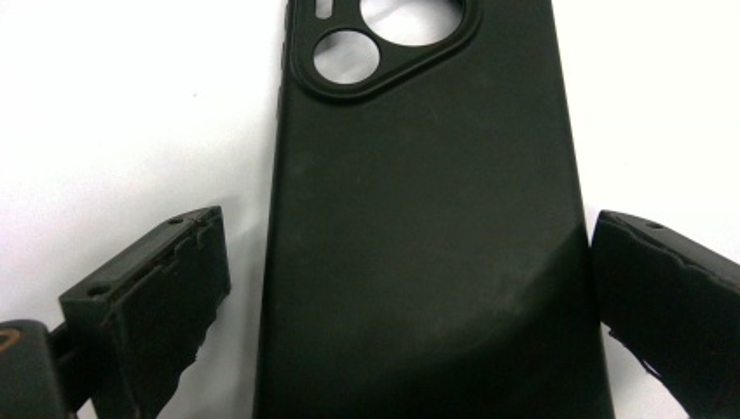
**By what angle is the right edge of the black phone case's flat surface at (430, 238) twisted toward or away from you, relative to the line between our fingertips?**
toward by 1°

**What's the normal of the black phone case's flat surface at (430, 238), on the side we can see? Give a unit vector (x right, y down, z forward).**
x=-0.01, y=-0.21, z=-0.98

